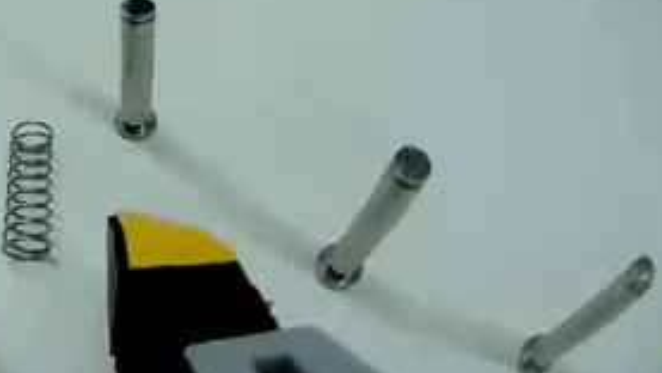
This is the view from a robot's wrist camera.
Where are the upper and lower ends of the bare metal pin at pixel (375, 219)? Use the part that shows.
(422, 150) and (323, 285)
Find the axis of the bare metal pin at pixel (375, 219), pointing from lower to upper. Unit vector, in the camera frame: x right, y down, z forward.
[0.30, -0.55, -0.78]
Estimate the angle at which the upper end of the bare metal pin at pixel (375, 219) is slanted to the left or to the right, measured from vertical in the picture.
to the right by 36°
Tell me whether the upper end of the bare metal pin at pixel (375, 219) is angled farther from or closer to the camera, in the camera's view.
closer to the camera
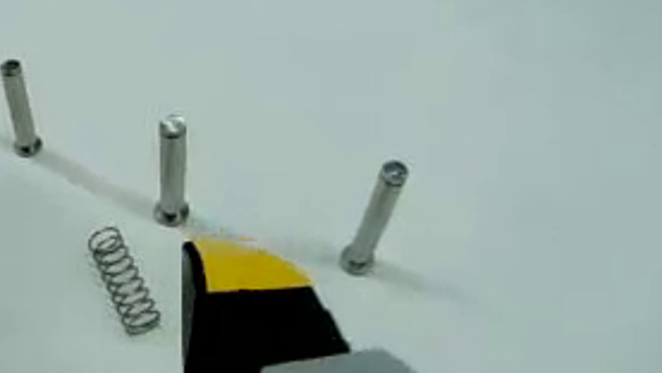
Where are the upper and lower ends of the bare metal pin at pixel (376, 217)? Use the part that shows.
(398, 161) and (350, 273)
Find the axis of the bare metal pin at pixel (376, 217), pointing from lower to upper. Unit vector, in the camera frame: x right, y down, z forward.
[0.19, -0.69, -0.69]
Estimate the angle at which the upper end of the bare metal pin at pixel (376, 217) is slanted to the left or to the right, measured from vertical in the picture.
to the right by 23°
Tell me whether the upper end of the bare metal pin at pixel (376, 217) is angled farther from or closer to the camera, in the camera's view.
closer to the camera
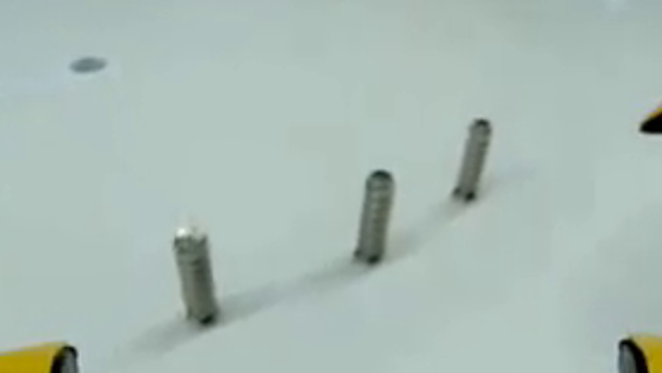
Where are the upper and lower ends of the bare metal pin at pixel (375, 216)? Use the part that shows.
(383, 170) and (368, 262)
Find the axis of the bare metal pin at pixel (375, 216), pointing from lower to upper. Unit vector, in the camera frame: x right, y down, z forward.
[0.07, -0.80, -0.60]
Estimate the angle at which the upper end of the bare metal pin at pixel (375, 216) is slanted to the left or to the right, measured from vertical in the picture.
to the right by 9°
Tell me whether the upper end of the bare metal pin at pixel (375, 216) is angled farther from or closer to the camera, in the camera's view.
closer to the camera
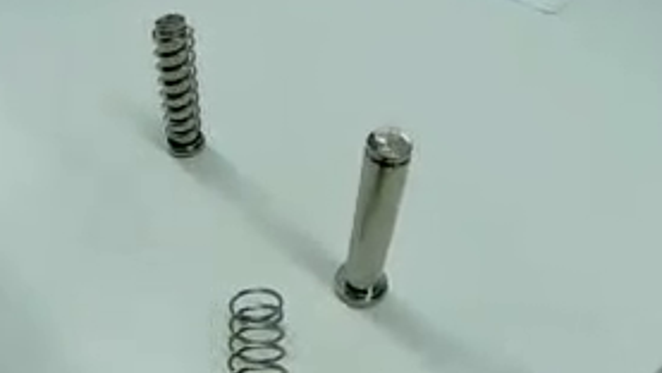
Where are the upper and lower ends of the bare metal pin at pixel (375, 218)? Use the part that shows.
(391, 128) and (357, 306)
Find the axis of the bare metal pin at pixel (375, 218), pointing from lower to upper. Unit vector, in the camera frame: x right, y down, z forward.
[0.07, -0.73, -0.68]
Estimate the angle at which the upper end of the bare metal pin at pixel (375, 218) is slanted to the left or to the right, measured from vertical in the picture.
to the right by 11°
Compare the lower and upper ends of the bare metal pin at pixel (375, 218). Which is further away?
the lower end
